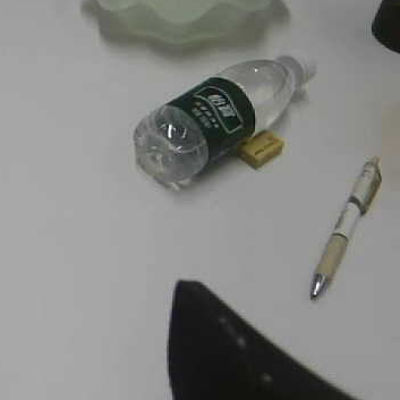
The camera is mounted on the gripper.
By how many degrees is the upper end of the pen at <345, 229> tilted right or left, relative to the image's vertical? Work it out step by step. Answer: Ends: upper <380, 158>; lower <311, 298>
Result: 26 degrees right
